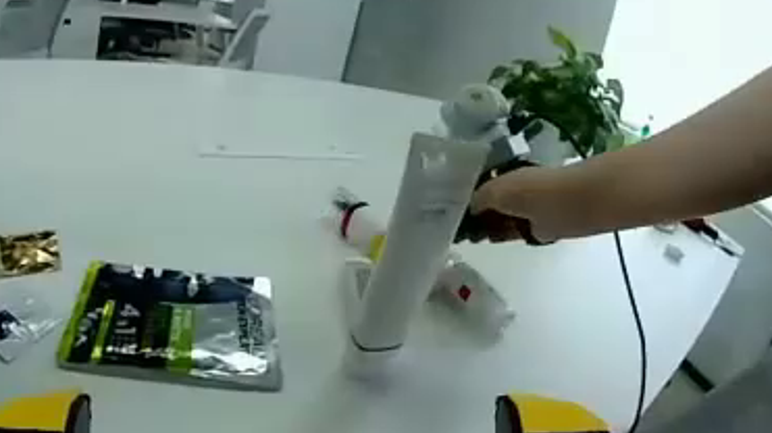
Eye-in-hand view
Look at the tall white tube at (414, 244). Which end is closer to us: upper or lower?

Upper

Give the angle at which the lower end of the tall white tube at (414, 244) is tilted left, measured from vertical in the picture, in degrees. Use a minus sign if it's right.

21

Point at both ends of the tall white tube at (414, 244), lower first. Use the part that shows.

(368, 354) and (455, 132)

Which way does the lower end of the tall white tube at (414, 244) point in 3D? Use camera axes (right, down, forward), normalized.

[-0.29, 0.86, 0.41]

